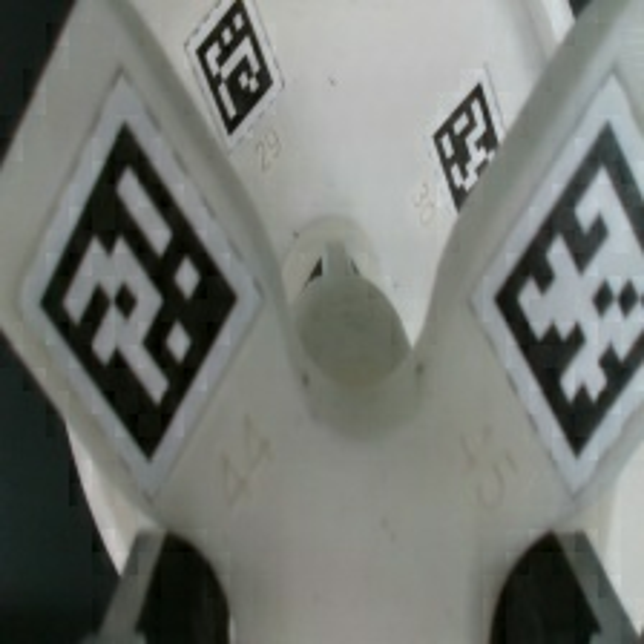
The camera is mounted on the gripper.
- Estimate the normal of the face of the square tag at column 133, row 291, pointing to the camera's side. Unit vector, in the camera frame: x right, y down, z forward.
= x=0.03, y=0.31, z=-0.95
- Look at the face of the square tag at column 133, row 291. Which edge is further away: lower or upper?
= the lower edge
